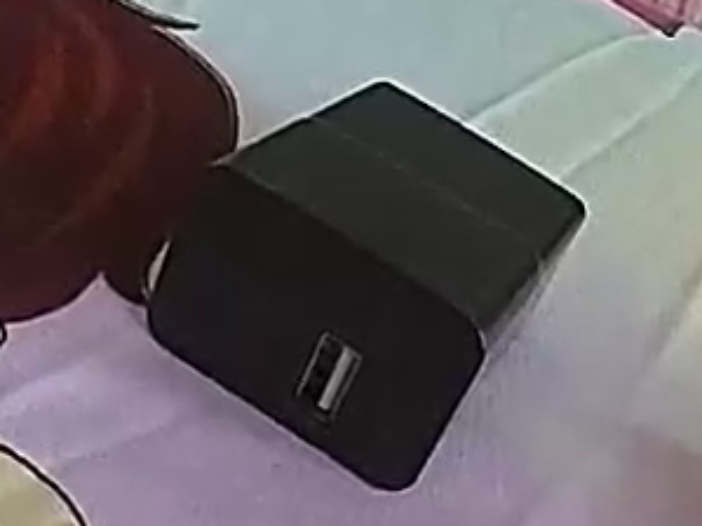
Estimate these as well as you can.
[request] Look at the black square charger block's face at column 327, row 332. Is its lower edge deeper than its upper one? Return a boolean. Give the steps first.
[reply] Normal (right, down, forward): [-0.41, 0.32, -0.85]
Result: True
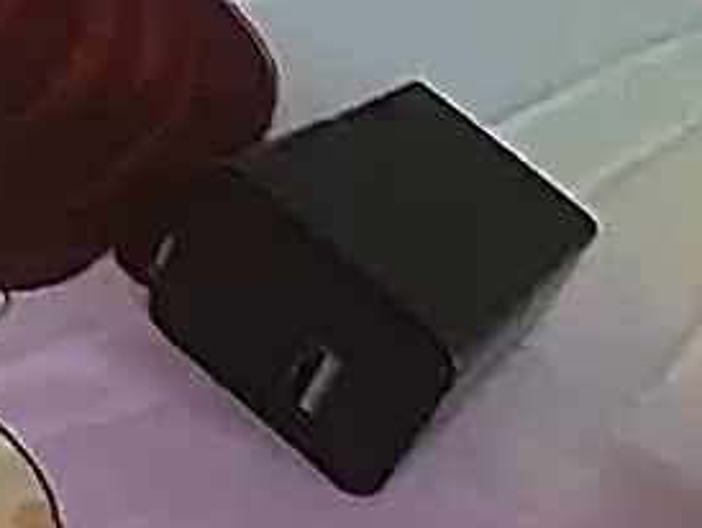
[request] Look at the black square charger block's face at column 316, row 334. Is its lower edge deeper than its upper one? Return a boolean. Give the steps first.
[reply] Normal (right, down, forward): [-0.51, 0.29, -0.81]
Result: True
